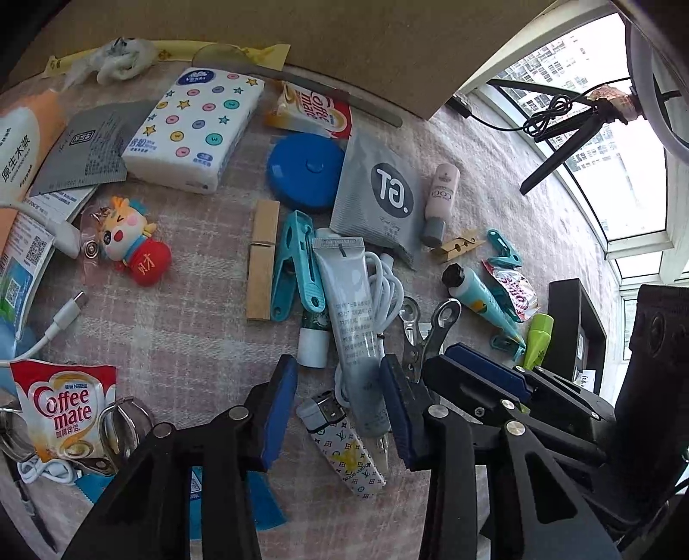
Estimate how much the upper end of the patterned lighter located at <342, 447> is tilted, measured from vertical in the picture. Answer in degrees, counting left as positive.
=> 34
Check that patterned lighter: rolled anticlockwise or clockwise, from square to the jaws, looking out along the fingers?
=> anticlockwise
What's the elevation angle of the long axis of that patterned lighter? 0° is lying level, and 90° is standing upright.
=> 1 deg
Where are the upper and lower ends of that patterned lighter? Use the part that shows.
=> <311, 397> and <375, 494>
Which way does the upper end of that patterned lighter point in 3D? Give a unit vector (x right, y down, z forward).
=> (-0.43, -0.90, -0.06)
